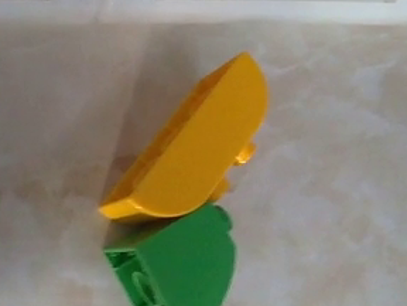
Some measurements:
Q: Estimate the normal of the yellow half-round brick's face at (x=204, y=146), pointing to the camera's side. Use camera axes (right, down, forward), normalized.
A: x=0.44, y=-0.20, z=-0.88
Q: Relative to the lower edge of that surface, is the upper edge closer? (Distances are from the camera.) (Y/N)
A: N
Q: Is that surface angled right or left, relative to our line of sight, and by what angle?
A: right by 27°
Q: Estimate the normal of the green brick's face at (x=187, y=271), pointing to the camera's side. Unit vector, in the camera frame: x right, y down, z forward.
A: x=0.44, y=-0.19, z=-0.88
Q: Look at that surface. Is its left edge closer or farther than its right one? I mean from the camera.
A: closer
